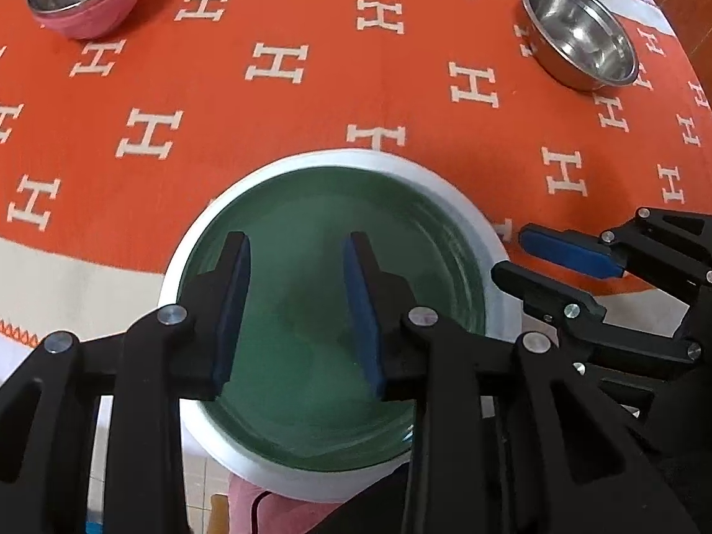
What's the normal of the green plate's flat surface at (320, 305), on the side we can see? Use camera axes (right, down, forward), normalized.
x=0.24, y=-0.15, z=-0.96

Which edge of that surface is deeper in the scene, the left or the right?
the right edge

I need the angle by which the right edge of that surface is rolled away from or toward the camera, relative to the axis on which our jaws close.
4 degrees away from the camera

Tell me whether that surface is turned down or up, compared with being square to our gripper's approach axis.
up

